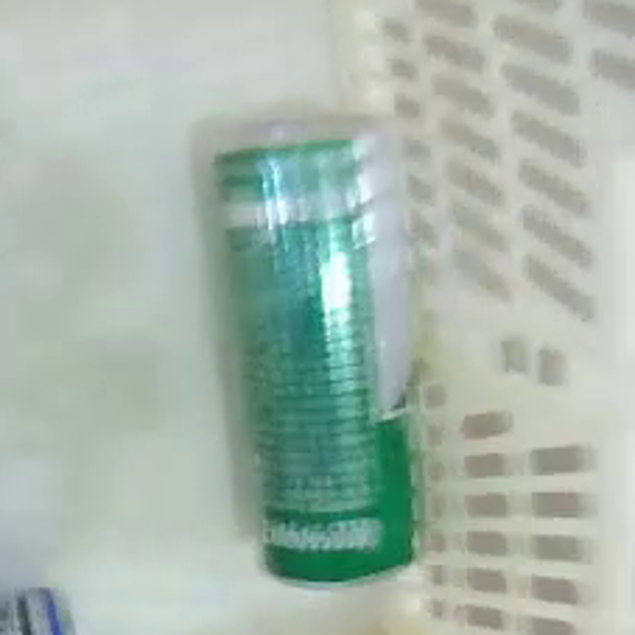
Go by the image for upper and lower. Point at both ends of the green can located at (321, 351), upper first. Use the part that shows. (294, 120) and (336, 583)
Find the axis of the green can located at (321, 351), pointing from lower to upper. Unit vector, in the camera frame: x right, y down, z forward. (-0.09, -0.98, -0.16)
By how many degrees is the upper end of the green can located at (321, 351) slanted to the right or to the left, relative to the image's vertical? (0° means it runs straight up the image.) Left by 5°
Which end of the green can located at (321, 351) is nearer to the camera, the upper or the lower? Upper
